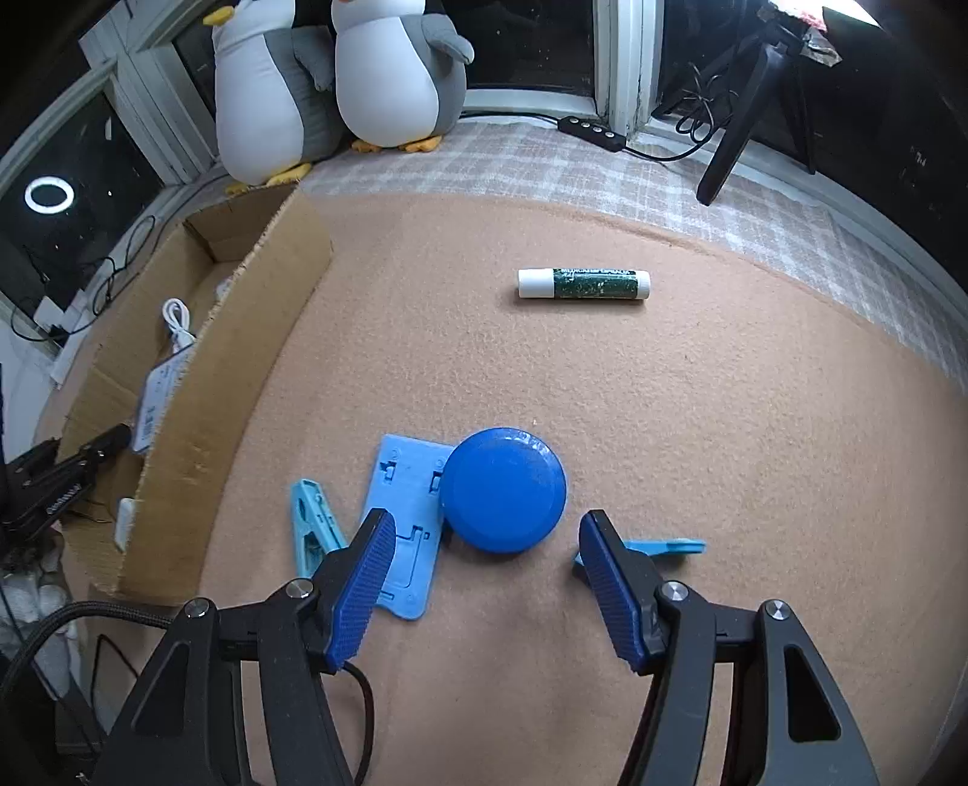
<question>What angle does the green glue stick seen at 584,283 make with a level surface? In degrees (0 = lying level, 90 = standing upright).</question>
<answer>0 deg</answer>
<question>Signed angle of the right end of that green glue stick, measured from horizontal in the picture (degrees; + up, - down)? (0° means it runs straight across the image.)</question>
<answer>-1</answer>
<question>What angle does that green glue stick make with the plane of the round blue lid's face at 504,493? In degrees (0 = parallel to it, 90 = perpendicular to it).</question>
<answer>5 deg</answer>
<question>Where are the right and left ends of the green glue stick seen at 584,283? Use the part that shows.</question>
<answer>650,286 and 517,283</answer>
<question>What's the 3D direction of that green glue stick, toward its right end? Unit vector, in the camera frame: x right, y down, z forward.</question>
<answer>(0.99, 0.00, -0.14)</answer>
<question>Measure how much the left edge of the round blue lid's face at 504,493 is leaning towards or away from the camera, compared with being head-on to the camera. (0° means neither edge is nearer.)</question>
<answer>0 deg</answer>
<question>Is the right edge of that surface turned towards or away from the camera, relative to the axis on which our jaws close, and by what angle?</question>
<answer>towards the camera by 3 deg</answer>
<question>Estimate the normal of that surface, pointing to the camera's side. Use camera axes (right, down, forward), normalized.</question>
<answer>(-0.05, -0.34, -0.94)</answer>
